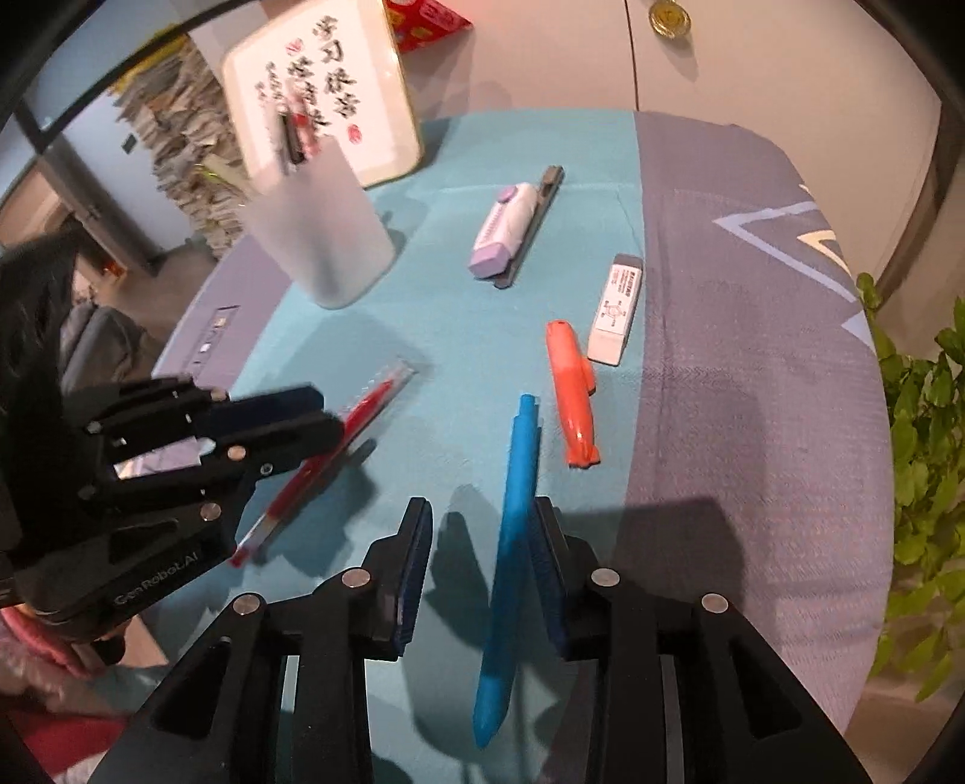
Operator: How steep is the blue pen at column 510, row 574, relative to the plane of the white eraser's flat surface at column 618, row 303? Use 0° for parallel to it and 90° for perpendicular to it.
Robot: 1°
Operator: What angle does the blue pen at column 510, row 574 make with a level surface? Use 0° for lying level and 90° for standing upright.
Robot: 0°
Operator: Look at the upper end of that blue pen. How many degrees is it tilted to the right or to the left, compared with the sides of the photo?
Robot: 7° to the right
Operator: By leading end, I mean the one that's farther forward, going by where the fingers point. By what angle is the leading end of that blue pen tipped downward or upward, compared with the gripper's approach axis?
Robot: 51° upward
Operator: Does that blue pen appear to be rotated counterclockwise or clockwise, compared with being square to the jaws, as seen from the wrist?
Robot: Clockwise
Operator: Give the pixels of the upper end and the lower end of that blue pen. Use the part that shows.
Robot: column 529, row 394 and column 484, row 748
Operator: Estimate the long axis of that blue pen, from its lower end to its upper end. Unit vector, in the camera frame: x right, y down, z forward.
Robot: (0.13, -0.88, 0.45)
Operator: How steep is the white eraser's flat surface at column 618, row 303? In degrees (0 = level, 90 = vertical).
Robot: 2°
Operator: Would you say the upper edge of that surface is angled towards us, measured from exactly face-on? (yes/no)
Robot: No
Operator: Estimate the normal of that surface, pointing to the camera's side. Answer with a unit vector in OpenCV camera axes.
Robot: (-0.27, -0.46, -0.85)
